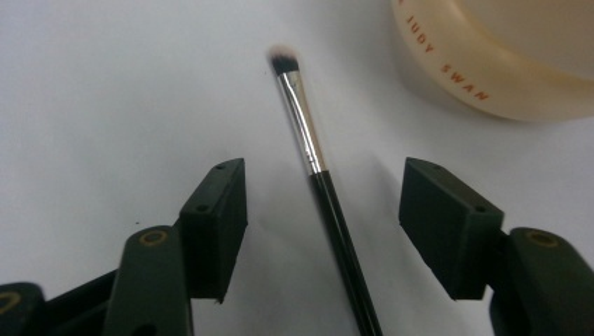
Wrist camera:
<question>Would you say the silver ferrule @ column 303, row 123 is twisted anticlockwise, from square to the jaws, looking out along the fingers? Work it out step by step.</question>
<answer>Ends: upper column 288, row 72; lower column 317, row 172
Axis, lower to upper (right, down, forward): (-0.27, -0.95, 0.15)
Fingers: (-0.01, -0.31, 0.95)
Result: yes</answer>
